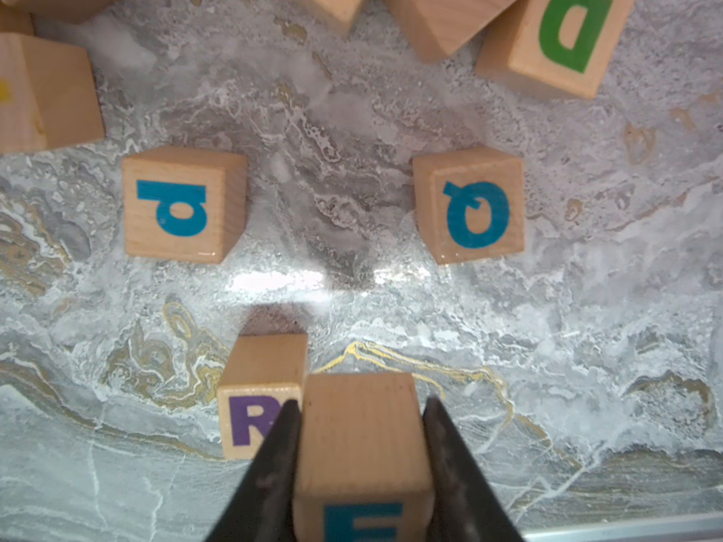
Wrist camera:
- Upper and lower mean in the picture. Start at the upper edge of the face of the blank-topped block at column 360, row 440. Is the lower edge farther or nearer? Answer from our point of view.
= nearer
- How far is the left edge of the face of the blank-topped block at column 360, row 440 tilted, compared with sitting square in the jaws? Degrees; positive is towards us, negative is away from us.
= 2
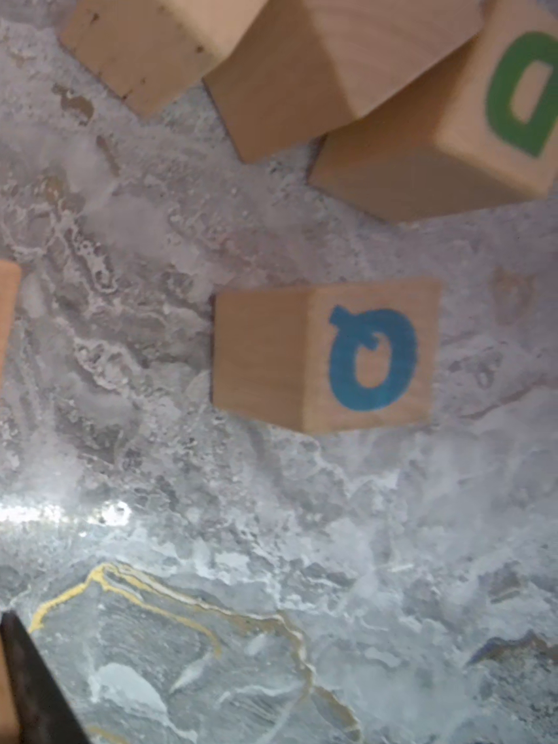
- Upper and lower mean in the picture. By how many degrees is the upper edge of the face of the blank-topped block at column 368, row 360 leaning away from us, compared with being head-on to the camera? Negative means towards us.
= -10
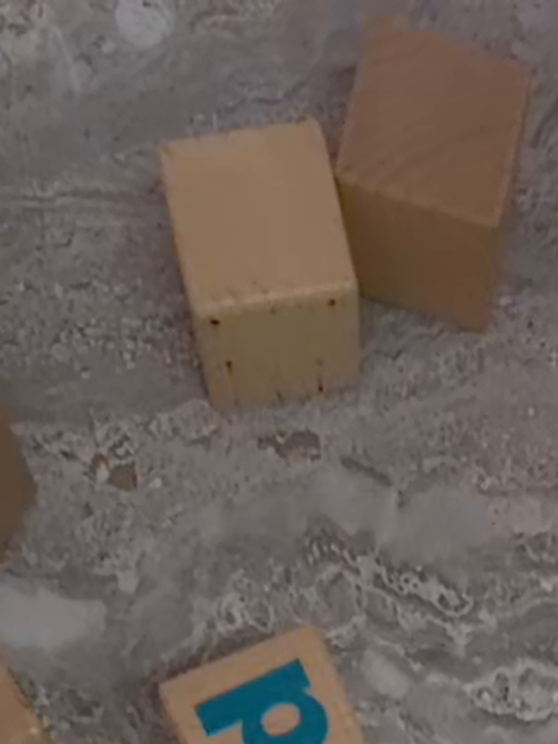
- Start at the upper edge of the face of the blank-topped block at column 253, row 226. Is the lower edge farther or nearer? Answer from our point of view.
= nearer
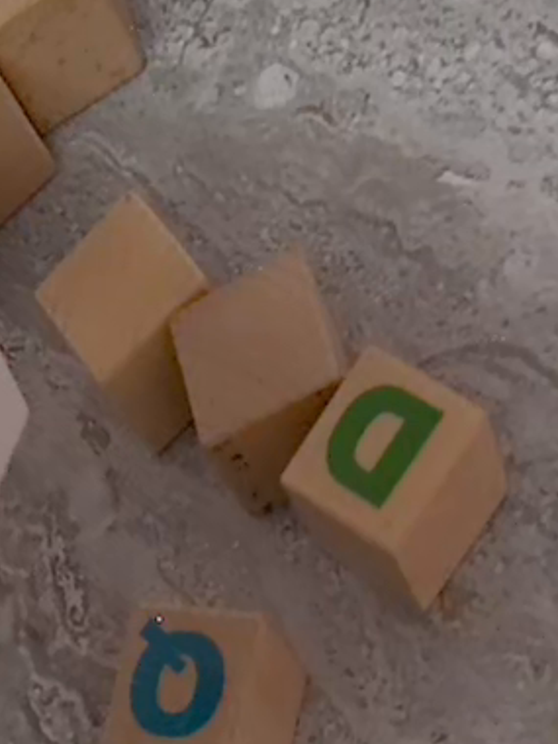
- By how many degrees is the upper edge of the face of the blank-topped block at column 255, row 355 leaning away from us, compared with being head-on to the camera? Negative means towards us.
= 32
